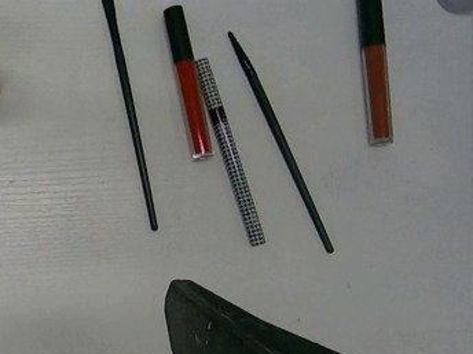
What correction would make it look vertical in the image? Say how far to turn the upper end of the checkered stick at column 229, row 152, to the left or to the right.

turn it to the right by 17 degrees

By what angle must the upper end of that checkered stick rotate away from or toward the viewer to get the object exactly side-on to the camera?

turn it toward the viewer by 5 degrees

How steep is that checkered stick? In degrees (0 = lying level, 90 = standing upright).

1 degree

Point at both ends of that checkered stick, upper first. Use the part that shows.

column 200, row 59 and column 258, row 245

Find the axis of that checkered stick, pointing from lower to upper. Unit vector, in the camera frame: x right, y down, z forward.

[-0.29, -0.96, 0.05]

